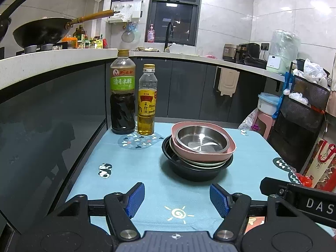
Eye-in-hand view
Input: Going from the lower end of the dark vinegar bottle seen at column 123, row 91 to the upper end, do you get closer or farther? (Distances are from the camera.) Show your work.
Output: Ends: upper column 124, row 49; lower column 124, row 134
Axis, lower to upper (right, down, forward): [0.07, -0.91, -0.41]
Result: closer
